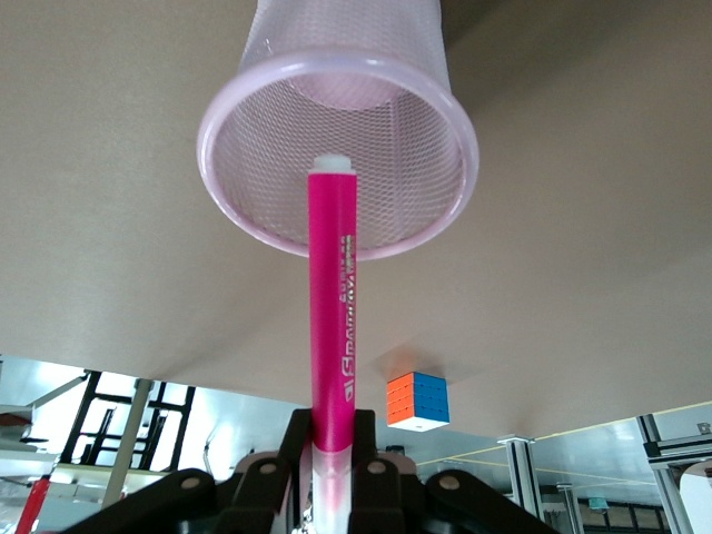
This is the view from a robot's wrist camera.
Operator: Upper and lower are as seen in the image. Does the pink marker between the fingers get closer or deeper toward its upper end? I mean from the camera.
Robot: closer
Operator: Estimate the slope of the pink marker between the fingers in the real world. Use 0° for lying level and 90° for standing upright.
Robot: 42 degrees
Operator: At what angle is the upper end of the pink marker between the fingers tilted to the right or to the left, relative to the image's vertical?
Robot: 0 degrees
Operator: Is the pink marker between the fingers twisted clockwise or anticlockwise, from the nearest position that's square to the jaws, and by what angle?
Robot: clockwise by 2 degrees
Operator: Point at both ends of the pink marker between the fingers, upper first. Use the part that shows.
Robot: x=331, y=155 and x=332, y=533
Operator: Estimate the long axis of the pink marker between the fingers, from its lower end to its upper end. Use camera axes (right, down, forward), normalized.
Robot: (0.01, -0.96, -0.27)
